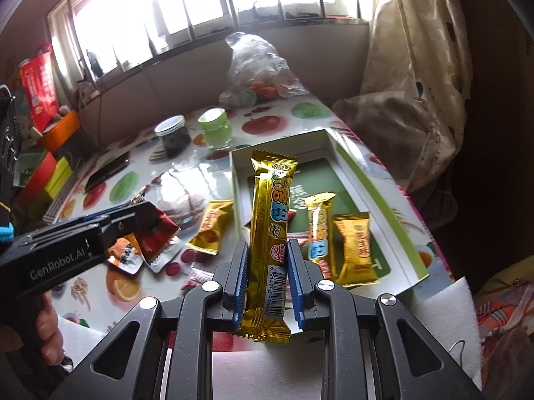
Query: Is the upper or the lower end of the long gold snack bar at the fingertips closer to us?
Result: The lower end
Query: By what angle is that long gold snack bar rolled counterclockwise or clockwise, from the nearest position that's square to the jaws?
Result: 6 degrees clockwise
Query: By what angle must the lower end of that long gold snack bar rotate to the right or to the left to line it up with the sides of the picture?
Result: Turn it 4 degrees to the right
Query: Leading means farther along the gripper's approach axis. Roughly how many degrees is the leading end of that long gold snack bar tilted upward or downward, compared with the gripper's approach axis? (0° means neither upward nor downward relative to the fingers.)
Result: 47 degrees upward
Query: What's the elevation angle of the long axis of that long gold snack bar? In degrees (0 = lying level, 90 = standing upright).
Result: 15 degrees
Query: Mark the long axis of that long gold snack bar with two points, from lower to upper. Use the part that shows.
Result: <261, 342> and <276, 150>
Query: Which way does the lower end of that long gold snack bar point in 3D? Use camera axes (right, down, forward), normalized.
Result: [-0.08, 0.89, -0.45]
